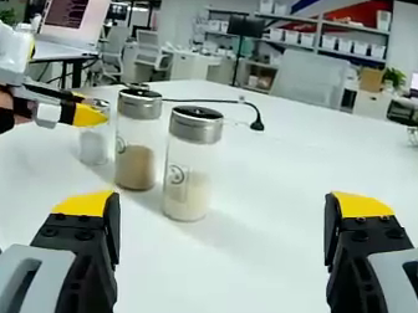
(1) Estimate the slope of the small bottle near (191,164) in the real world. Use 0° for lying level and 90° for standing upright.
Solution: 87°
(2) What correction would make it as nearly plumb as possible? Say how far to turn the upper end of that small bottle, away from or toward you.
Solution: turn it toward me by 3°
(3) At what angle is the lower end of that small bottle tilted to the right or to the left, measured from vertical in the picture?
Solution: to the left by 8°
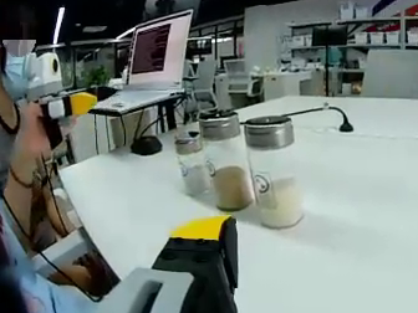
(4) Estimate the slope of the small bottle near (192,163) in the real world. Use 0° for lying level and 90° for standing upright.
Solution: 88°
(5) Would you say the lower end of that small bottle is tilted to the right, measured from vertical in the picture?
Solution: yes
